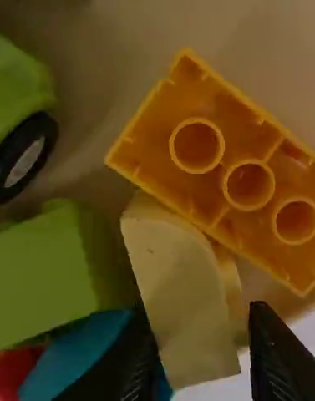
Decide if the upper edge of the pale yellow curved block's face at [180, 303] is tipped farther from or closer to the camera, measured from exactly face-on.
closer to the camera
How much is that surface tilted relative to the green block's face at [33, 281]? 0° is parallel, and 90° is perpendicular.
23 degrees
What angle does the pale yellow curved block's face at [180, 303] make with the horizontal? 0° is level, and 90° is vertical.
5 degrees
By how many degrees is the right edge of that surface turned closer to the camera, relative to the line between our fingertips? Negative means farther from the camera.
-1
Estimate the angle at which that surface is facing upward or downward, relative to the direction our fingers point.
14 degrees upward
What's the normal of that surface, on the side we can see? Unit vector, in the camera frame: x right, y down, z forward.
[-0.12, 0.20, -0.97]
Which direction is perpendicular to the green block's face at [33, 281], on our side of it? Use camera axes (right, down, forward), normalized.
[-0.22, -0.19, -0.96]
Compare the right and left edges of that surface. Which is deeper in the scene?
the left edge
